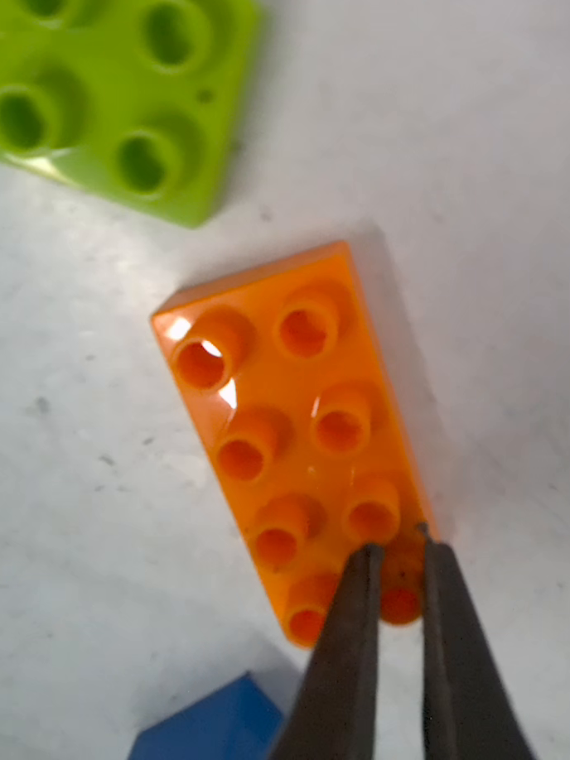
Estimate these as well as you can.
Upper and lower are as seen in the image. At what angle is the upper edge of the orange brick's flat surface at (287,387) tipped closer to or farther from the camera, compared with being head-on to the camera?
25° closer to the camera
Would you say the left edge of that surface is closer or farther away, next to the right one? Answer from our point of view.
farther away
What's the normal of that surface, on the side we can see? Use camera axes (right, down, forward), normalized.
x=-0.17, y=0.40, z=-0.90
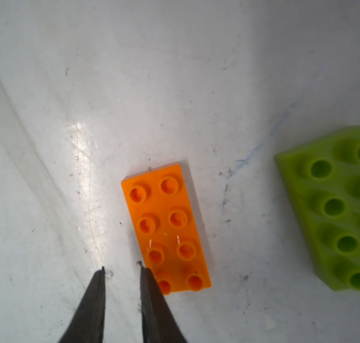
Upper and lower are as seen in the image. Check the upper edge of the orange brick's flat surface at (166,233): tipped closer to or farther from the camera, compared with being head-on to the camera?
closer to the camera
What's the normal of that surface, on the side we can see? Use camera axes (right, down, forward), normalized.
x=0.09, y=0.13, z=-0.99
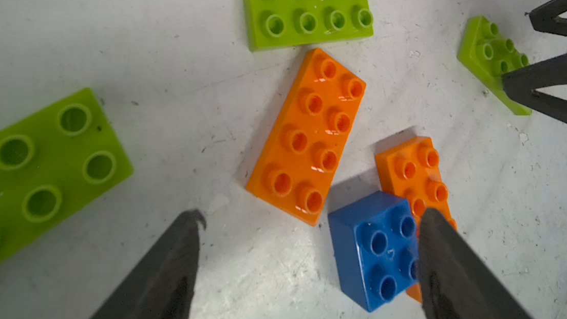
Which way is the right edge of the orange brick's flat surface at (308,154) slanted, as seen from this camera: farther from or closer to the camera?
farther from the camera
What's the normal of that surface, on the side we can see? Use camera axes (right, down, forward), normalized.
x=0.45, y=0.11, z=-0.89
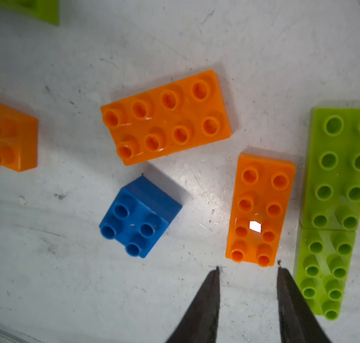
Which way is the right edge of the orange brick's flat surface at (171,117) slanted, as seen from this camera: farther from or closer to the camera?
closer to the camera
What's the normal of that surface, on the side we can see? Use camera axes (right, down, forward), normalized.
x=-0.38, y=0.29, z=-0.88
